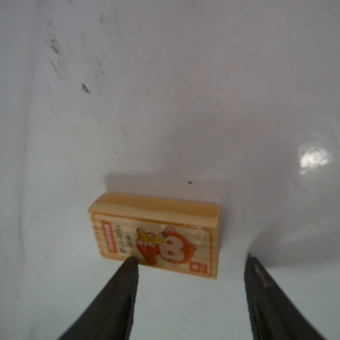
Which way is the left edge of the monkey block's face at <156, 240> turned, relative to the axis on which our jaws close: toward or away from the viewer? Away
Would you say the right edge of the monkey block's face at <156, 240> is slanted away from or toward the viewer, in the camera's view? Toward
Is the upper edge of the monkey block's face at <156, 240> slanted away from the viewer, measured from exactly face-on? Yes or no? No
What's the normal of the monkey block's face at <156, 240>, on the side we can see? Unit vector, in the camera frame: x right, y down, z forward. [-0.33, 0.43, -0.84]
